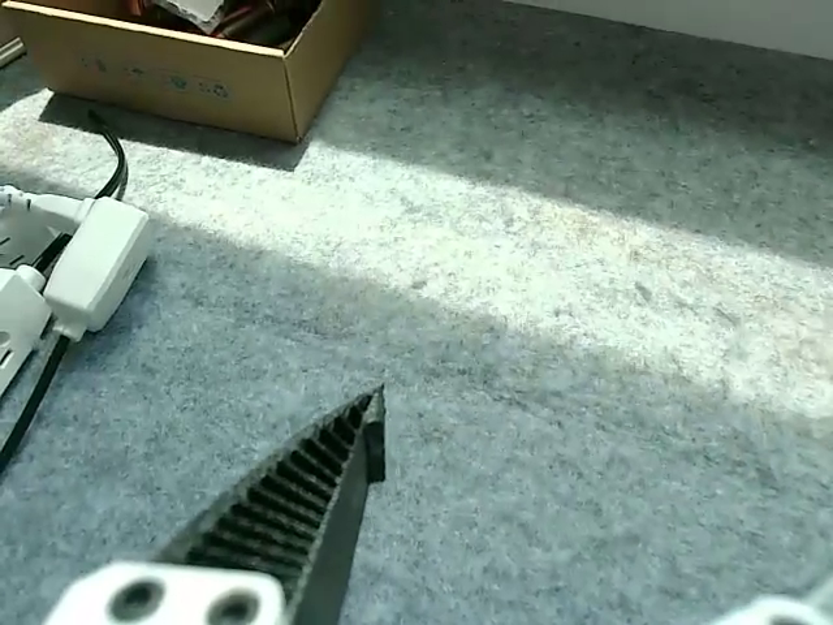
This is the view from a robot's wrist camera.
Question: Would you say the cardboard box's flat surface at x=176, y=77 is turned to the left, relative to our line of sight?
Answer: yes

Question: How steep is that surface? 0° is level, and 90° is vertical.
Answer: 88 degrees

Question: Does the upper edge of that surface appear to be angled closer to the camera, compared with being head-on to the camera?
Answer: yes

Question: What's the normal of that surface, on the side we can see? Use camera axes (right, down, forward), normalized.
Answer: [-0.26, 0.77, -0.58]

